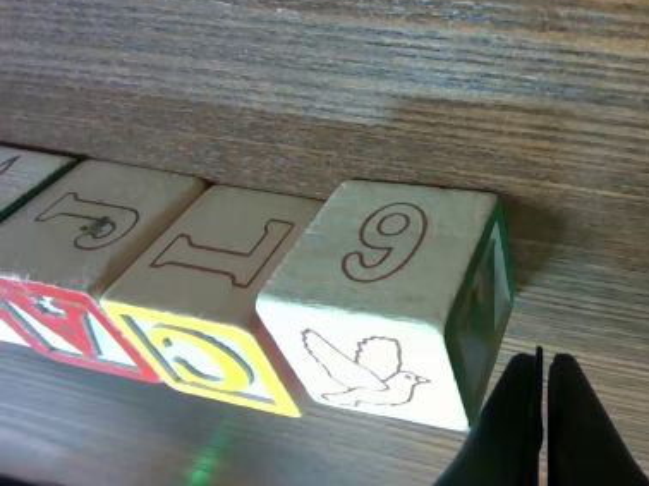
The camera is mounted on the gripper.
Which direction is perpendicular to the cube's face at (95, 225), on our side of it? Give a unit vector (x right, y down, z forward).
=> (-0.23, -0.67, -0.71)
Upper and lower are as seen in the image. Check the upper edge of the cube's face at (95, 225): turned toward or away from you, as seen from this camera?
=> Away from me.
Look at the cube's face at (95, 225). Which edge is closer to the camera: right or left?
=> The right edge.
